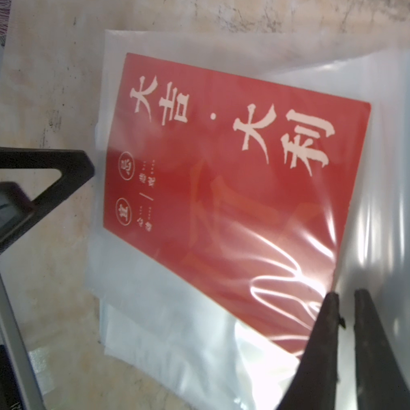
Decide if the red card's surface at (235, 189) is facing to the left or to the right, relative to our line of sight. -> to the left
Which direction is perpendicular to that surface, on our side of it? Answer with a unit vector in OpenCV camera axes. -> x=-0.76, y=0.13, z=-0.64
